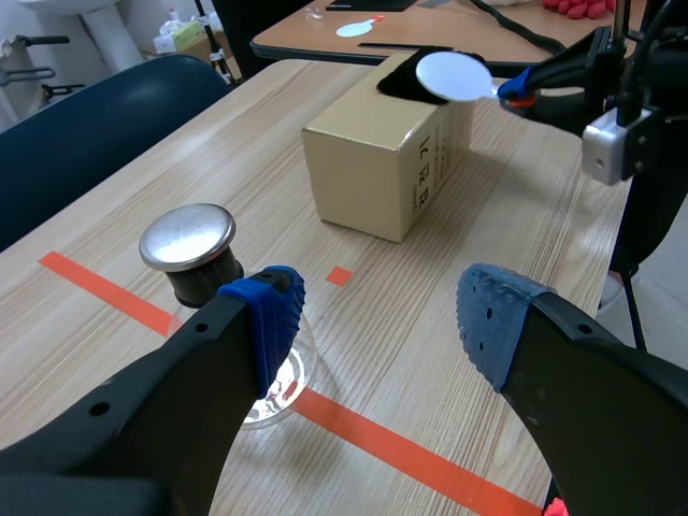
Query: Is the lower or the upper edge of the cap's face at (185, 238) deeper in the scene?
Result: upper
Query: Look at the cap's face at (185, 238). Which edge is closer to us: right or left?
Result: right
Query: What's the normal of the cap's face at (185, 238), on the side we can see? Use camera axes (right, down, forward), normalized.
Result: [-0.11, -0.69, -0.72]
